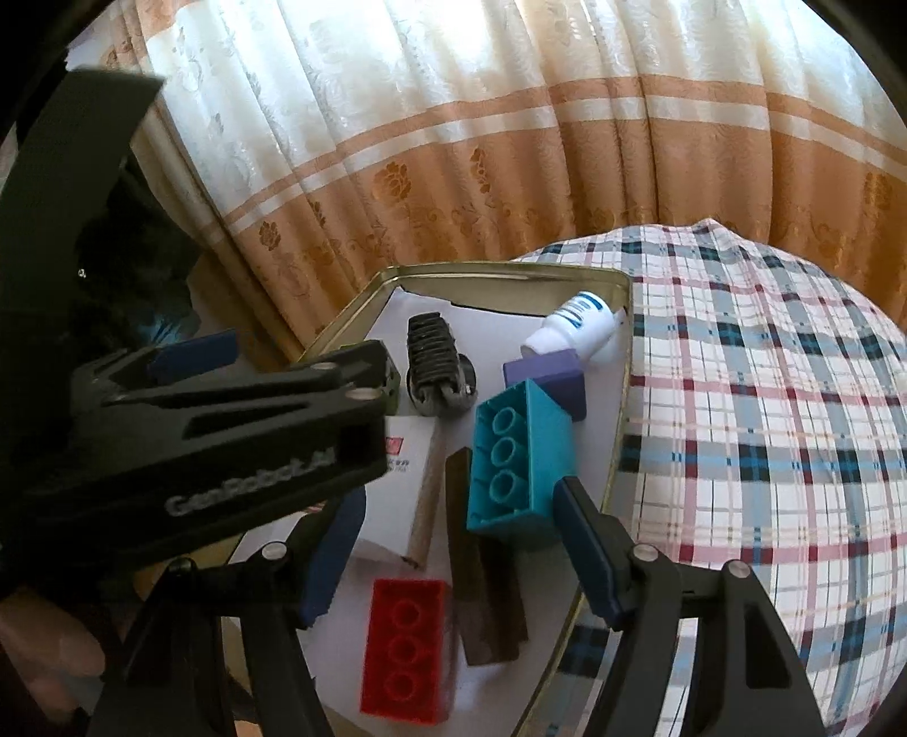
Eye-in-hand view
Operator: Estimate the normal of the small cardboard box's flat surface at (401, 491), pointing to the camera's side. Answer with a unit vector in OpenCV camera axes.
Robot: x=-0.22, y=-0.69, z=-0.69
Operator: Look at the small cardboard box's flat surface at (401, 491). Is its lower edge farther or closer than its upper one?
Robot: Closer.
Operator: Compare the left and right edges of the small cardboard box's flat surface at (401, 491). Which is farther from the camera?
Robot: Left.
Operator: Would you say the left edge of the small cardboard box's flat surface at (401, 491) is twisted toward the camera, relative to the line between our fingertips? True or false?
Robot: False.
